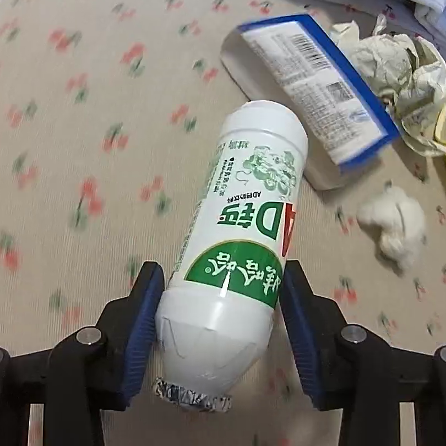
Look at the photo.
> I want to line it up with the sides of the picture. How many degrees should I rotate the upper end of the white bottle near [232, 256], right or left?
turn it left by 17°
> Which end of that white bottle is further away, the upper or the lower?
upper
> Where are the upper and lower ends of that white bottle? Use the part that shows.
[277, 102] and [184, 408]
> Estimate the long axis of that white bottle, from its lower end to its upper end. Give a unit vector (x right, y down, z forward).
[0.28, -0.85, 0.44]
